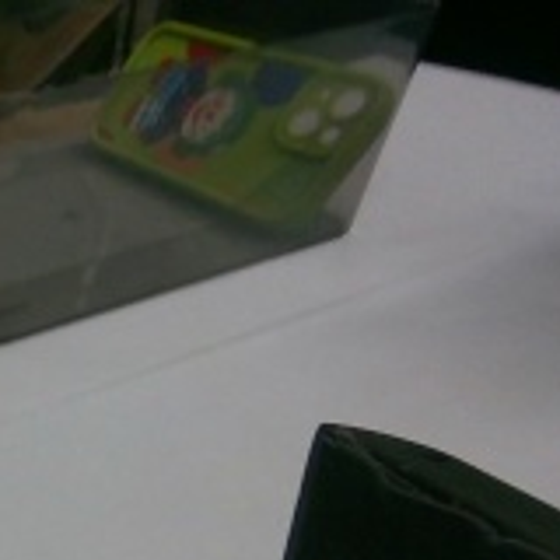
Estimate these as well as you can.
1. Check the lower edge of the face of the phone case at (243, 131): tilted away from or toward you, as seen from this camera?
Away.
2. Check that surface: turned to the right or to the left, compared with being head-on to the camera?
Right.
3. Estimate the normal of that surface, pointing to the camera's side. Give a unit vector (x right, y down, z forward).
[0.76, 0.43, -0.50]
